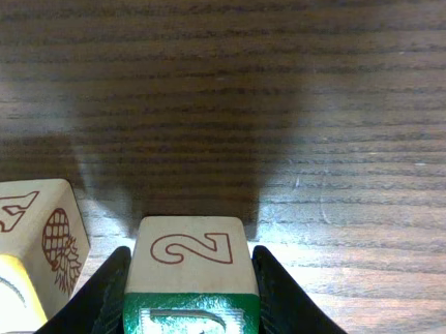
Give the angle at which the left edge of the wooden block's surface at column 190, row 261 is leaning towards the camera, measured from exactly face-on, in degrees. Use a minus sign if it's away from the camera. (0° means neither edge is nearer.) 0
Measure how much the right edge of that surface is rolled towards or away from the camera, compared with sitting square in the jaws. Towards by 1 degree.
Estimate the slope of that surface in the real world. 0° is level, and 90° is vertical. 87 degrees.
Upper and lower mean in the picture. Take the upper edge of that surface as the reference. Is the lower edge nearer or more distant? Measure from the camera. Nearer.
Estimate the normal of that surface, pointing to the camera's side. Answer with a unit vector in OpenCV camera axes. (0.04, -0.90, -0.44)
